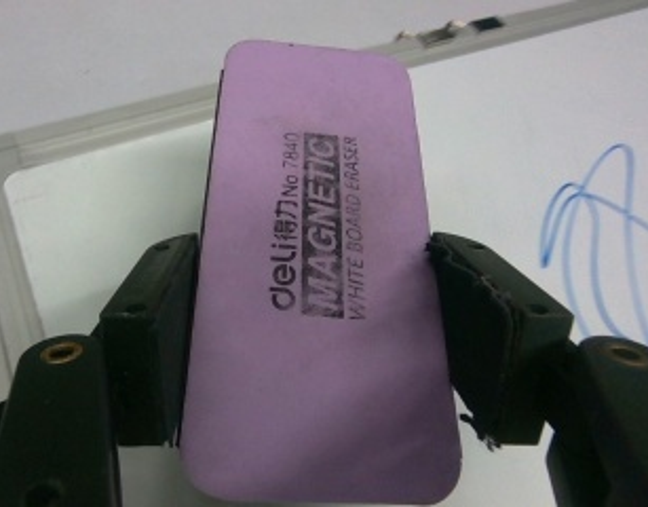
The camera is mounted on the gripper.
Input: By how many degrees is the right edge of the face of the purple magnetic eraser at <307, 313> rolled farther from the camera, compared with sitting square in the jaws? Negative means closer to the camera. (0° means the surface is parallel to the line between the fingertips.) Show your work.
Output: Normal (right, down, forward): x=0.19, y=-0.39, z=-0.90
Line between the fingertips: x=0.99, y=0.01, z=0.12
Result: 5
